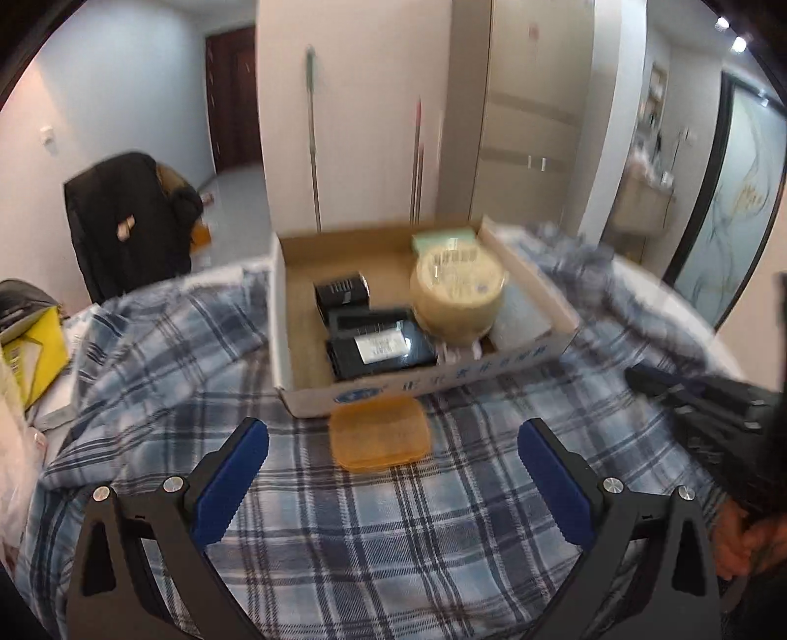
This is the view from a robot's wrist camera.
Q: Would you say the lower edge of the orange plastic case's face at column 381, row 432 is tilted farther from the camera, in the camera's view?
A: No
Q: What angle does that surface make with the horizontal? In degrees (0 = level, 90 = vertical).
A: 2°
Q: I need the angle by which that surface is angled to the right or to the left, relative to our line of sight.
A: 1° to the right
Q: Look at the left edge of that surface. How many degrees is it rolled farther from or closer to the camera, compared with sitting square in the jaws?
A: 2° closer to the camera
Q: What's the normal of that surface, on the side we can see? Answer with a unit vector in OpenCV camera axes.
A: x=0.05, y=-0.69, z=-0.72
